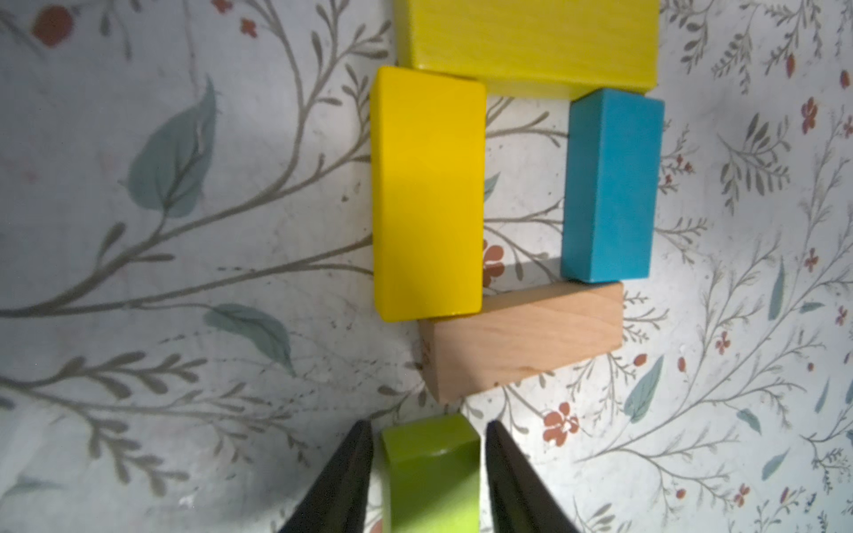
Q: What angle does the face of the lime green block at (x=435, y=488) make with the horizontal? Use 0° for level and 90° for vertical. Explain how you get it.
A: Normal (right, down, forward): (0.32, 0.11, -0.94)
Up: (0.34, 0.12, -0.93)
Result: 1 deg
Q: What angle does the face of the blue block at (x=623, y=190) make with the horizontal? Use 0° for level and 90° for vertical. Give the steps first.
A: Normal (right, down, forward): (0.32, 0.14, -0.94)
Up: (0.34, 0.12, -0.93)
Result: 1 deg
